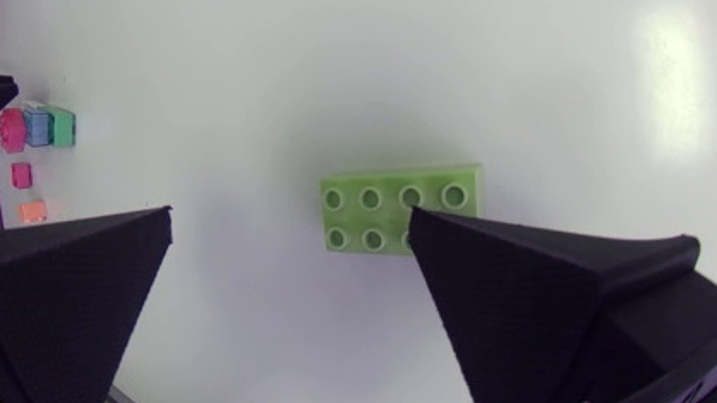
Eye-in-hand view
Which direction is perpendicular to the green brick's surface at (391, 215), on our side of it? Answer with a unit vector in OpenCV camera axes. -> [-0.45, 0.22, -0.87]
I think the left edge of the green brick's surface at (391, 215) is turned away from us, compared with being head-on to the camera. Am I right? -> yep
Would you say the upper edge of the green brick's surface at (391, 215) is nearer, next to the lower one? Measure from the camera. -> yep
